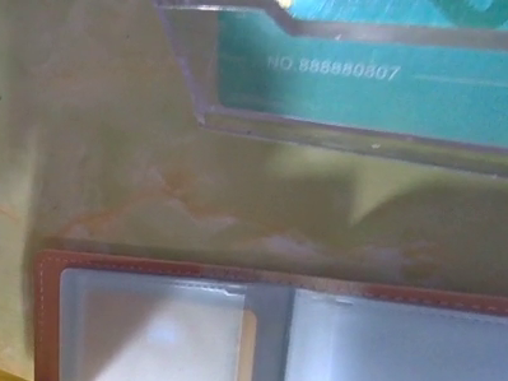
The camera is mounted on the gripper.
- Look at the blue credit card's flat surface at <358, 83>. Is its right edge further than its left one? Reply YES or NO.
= NO
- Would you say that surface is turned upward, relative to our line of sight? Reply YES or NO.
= NO
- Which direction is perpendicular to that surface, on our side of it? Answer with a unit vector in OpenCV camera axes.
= x=-0.31, y=0.76, z=-0.58
